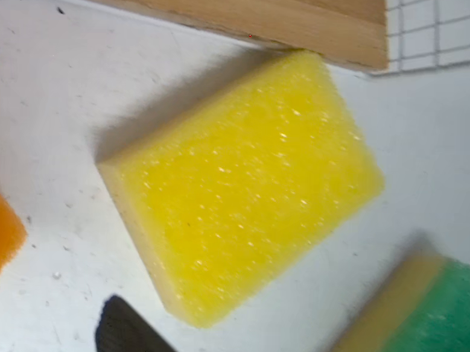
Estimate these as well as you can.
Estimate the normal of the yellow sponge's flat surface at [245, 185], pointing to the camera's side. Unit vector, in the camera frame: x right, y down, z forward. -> x=0.72, y=0.02, z=-0.70
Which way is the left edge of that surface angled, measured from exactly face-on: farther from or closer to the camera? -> Closer.
